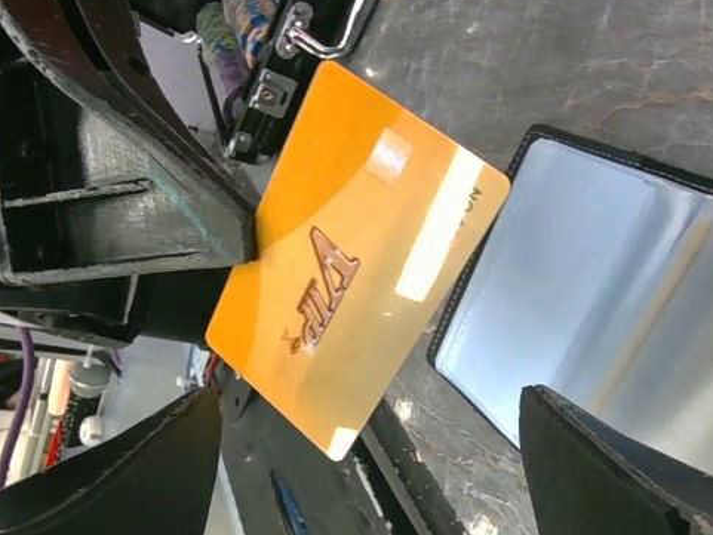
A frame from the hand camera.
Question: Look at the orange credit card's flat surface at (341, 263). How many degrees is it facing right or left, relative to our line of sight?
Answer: Left by 33°

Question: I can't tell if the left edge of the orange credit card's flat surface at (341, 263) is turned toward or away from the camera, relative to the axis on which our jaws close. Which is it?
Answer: Away from the camera

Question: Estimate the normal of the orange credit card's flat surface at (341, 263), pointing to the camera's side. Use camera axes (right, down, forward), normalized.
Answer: [-0.53, 0.08, -0.85]

